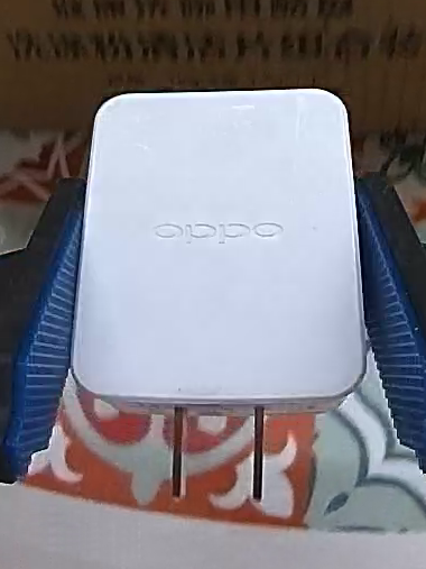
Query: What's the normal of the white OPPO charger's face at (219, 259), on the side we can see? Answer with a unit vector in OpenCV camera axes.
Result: (-0.10, -0.20, -0.97)
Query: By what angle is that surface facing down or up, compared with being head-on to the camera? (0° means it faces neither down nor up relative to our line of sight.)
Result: 14 degrees up
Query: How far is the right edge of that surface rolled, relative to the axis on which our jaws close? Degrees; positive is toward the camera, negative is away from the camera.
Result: 6
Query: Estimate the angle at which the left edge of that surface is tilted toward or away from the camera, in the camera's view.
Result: 5 degrees away
